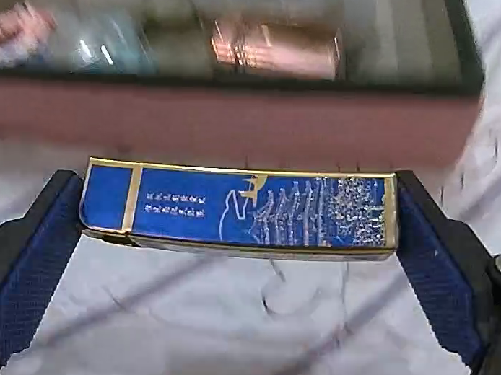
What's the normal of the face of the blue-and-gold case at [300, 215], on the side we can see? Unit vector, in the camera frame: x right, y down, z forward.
[-0.11, -0.30, -0.95]
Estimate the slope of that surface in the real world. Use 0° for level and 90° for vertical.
8°
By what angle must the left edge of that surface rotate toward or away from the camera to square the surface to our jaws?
Turn it 9° toward the camera
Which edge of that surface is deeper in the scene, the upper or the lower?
The upper edge
